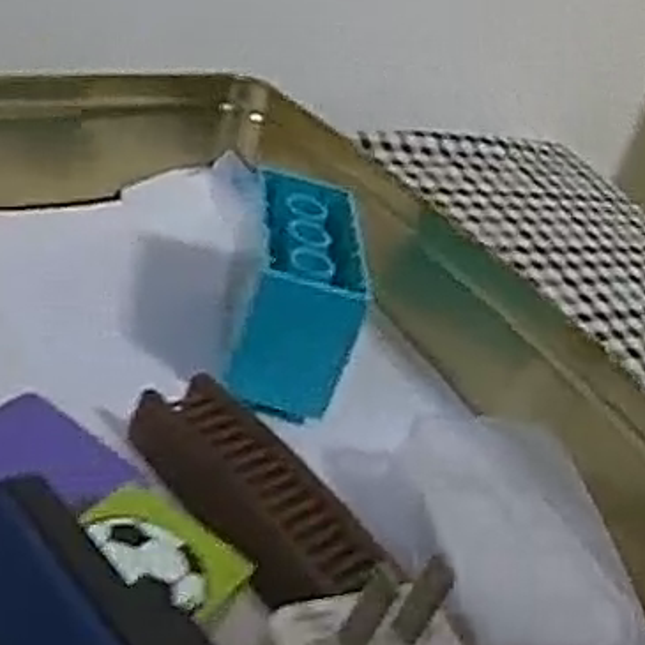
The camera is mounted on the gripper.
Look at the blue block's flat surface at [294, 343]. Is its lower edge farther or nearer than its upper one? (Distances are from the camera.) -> farther
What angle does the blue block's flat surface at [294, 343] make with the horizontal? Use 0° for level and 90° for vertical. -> 90 deg
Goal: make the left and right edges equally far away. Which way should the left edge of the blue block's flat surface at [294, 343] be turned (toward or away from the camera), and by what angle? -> turn it away from the camera by 4 deg
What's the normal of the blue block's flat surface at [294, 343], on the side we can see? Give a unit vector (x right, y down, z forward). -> [0.09, 0.52, -0.85]
